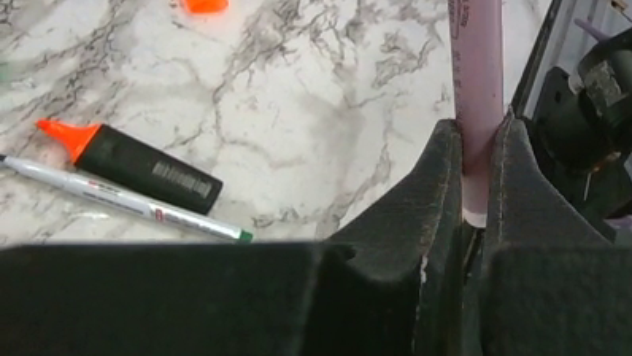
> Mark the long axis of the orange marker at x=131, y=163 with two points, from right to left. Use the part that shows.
x=214, y=200 and x=38, y=121
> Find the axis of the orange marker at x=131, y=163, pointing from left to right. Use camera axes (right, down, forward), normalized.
x=0.87, y=0.45, z=0.20
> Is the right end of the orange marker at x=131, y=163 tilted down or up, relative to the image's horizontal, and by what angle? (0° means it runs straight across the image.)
Down by 24 deg.
